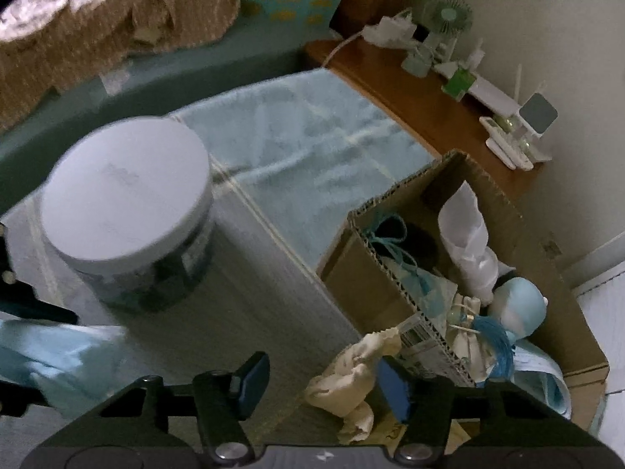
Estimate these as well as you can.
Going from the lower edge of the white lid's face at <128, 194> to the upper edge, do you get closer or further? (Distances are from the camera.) Further.
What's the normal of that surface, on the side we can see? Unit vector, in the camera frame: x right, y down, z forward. [0.23, -0.52, -0.82]
